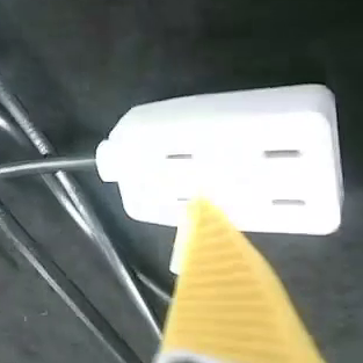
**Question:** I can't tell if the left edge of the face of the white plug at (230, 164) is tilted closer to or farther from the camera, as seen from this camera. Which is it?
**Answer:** Farther

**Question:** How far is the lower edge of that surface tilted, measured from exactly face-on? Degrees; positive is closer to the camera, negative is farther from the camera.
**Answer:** -23

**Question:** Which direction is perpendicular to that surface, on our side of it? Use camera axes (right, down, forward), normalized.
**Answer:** x=-0.34, y=0.40, z=-0.85

